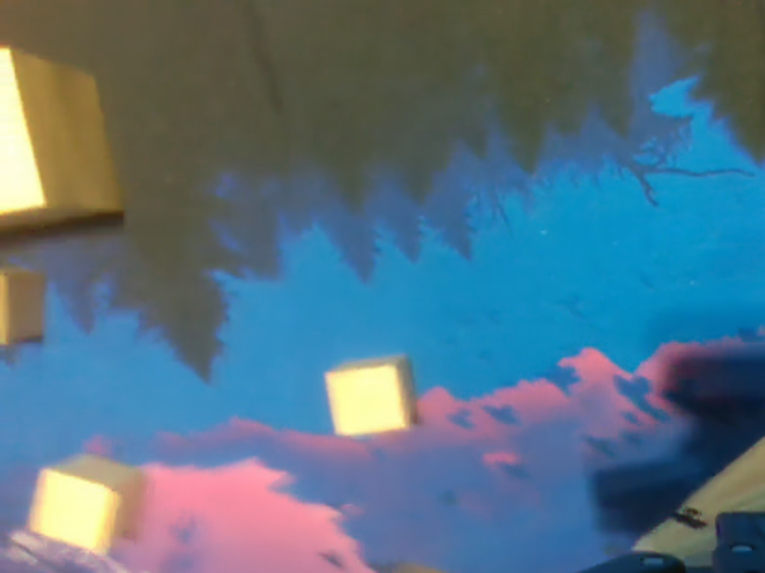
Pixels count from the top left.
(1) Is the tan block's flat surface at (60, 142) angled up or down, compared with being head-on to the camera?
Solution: up
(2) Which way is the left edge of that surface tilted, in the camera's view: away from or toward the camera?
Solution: toward the camera
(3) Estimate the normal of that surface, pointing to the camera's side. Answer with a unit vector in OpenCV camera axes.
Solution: x=0.96, y=-0.15, z=-0.23
